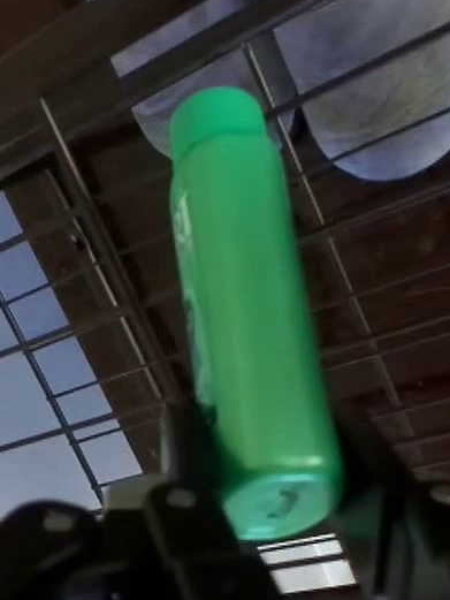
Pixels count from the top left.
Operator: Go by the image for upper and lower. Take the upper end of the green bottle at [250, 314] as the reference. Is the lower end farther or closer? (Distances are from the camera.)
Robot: closer
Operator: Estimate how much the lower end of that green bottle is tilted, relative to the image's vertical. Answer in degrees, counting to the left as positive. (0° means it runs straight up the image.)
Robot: -10
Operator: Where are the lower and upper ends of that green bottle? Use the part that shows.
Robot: [289, 537] and [209, 88]
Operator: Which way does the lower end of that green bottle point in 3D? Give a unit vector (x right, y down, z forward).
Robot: x=0.14, y=0.85, z=-0.50
